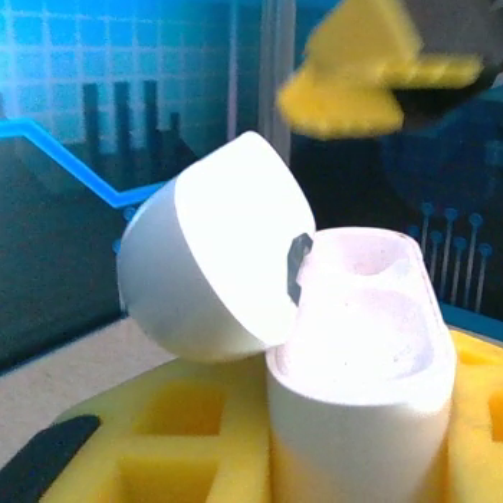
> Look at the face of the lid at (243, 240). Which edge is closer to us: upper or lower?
lower
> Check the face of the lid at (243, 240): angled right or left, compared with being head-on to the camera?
right
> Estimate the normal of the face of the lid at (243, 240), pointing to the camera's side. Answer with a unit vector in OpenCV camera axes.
x=0.71, y=-0.52, z=-0.47
